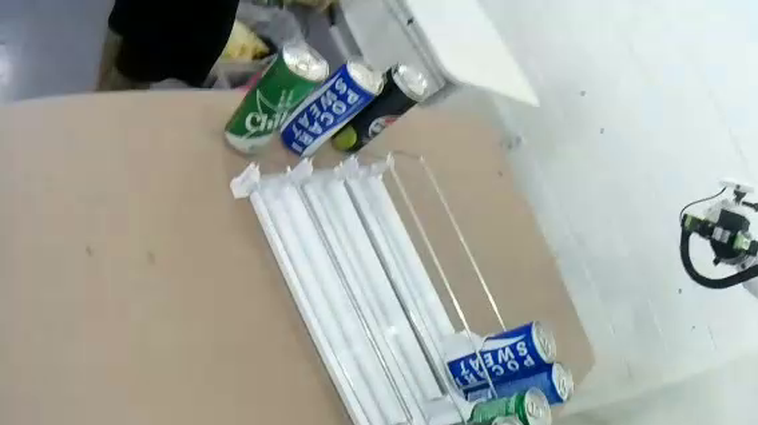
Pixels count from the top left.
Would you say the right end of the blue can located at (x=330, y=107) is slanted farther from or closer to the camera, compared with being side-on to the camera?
Closer
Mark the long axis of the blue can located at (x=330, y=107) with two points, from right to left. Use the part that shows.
(x=375, y=67) and (x=287, y=148)
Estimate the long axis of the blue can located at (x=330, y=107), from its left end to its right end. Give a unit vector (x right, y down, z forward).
[0.67, -0.47, -0.57]
